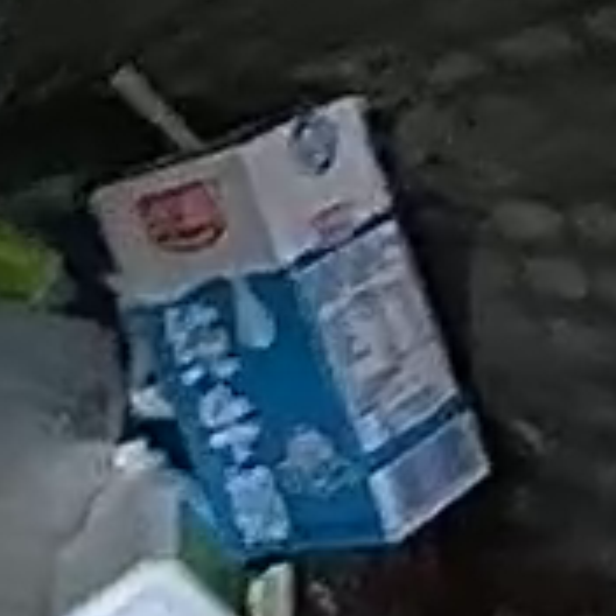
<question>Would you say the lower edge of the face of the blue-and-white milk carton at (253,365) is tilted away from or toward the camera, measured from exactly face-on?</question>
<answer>Away.</answer>
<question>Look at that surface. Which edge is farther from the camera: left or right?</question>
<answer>Left.</answer>
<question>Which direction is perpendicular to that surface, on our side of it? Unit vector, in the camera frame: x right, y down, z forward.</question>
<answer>x=-0.37, y=0.21, z=-0.91</answer>
